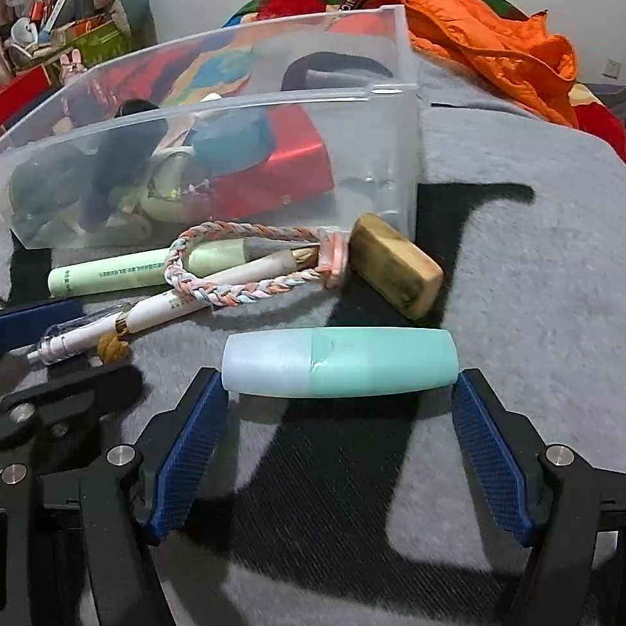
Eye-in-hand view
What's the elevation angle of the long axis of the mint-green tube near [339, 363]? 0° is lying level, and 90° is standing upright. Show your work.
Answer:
Ends: right [458, 358]; left [221, 363]
Axis, left to right (right, down, forward): x=1.00, y=-0.02, z=-0.07
Up: x=-0.14, y=-0.59, z=-0.79
Result: 4 degrees
